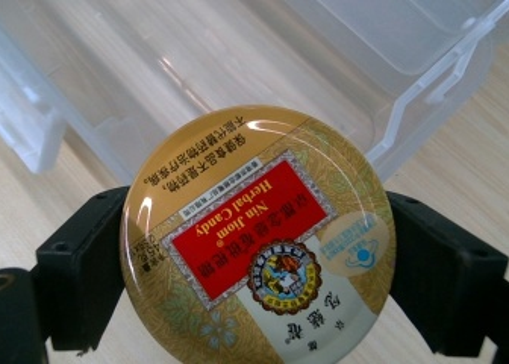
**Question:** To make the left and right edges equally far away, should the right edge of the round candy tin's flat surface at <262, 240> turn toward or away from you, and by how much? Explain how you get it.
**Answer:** Normal (right, down, forward): [0.11, -0.14, -0.98]
Result: Turn it toward me by 8°

